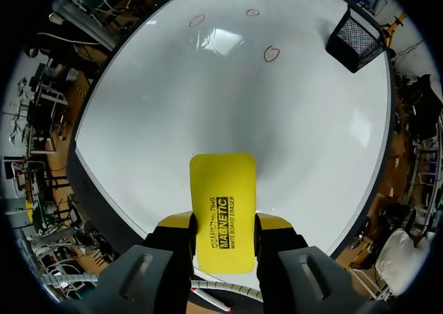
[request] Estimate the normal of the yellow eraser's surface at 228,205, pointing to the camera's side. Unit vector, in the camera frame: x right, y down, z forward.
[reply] [-0.07, -0.17, -0.98]
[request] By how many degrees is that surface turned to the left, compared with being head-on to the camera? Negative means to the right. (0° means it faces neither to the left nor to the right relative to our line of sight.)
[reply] 2
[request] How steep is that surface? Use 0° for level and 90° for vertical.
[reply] 11°
